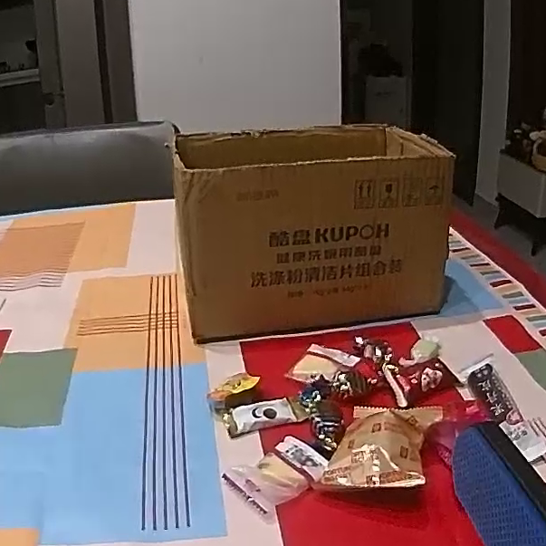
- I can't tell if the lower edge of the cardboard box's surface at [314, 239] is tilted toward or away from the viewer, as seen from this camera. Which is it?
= away
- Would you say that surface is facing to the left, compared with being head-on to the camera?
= no
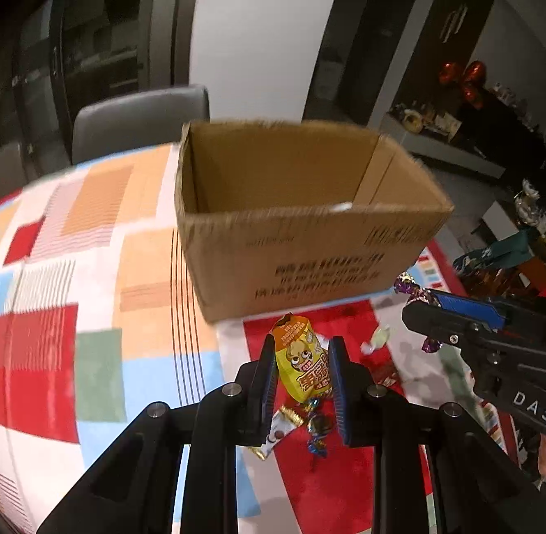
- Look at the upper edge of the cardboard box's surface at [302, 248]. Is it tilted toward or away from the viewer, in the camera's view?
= toward
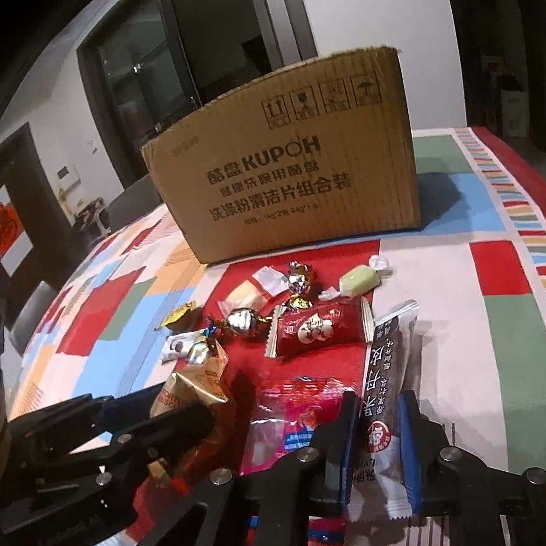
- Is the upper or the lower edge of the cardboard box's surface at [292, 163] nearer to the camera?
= upper
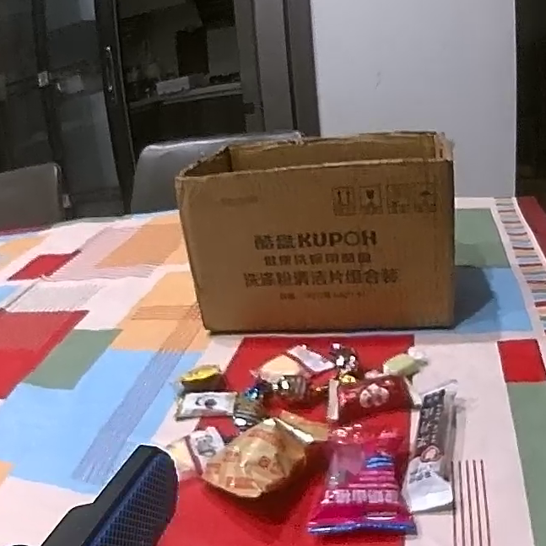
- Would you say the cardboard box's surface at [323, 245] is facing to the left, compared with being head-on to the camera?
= yes
